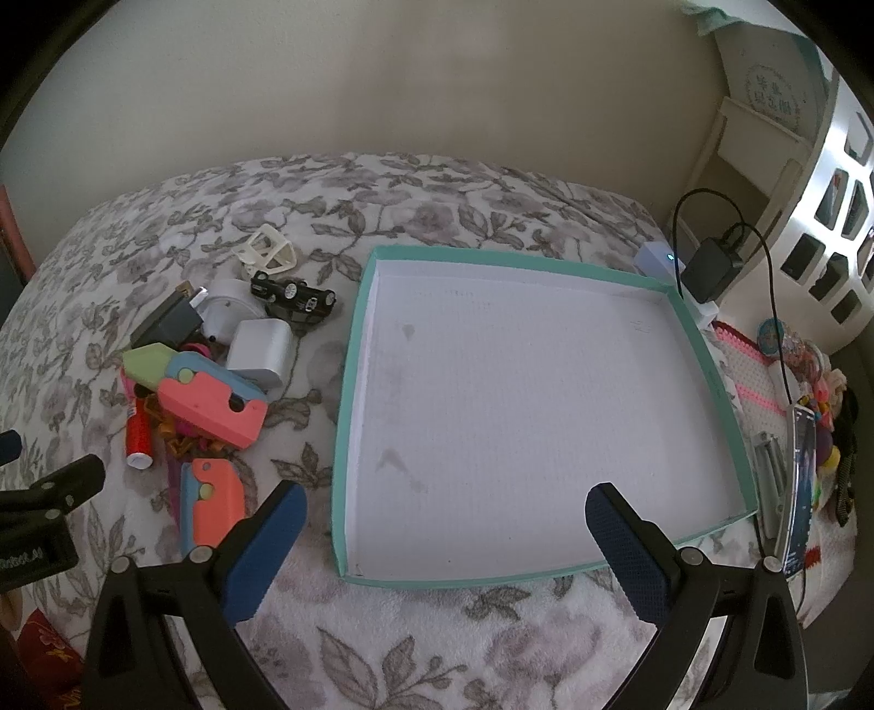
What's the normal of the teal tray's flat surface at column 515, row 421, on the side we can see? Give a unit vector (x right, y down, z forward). (0.08, -0.58, -0.81)
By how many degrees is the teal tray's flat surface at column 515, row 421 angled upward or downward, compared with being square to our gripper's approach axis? 45° up
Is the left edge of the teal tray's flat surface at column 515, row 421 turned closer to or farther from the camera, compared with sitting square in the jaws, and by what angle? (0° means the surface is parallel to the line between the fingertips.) 5° closer
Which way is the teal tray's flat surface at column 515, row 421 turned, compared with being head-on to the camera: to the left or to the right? right
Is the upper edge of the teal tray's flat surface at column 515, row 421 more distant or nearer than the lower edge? more distant
